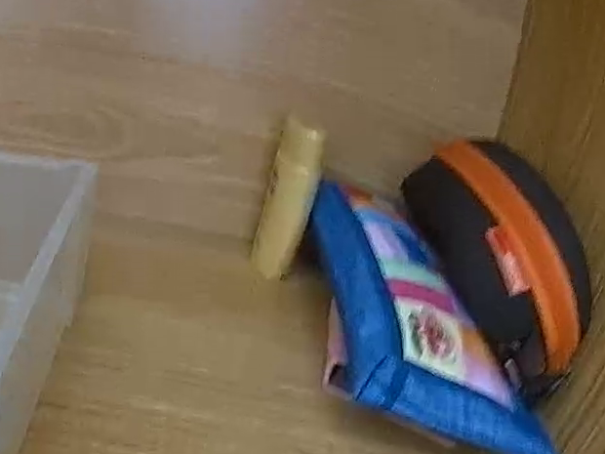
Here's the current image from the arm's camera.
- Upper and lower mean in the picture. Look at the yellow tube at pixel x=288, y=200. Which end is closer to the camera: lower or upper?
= The upper end
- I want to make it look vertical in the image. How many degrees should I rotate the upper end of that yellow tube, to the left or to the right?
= Turn it 15° to the left
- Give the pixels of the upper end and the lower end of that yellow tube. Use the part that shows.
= x=308, y=122 and x=265, y=278
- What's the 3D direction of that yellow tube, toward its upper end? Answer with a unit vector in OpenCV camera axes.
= [0.31, -0.87, -0.38]
